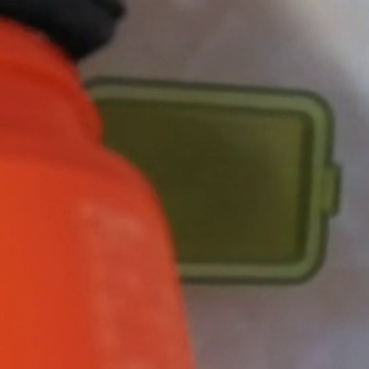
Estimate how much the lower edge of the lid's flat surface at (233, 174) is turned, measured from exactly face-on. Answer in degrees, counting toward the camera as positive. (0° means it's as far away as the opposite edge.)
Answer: -4
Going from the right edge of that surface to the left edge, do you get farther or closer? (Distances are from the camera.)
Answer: Closer
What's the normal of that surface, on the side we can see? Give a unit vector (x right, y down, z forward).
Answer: x=0.22, y=0.07, z=-0.97
